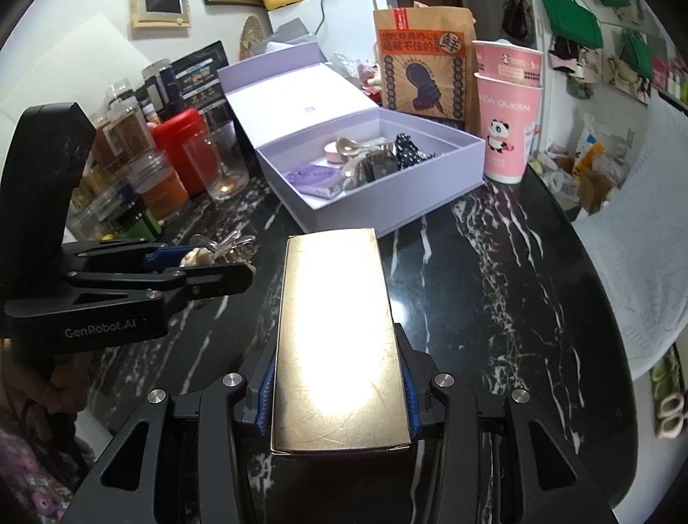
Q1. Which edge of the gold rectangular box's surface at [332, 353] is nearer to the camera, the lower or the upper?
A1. the lower edge

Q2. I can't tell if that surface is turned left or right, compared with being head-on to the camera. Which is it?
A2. left

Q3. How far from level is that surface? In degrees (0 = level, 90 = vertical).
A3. 4 degrees

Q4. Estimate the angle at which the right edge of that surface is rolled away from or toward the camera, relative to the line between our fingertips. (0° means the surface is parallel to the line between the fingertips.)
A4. 8 degrees toward the camera

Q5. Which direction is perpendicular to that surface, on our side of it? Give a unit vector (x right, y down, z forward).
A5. [-0.11, -0.66, -0.74]

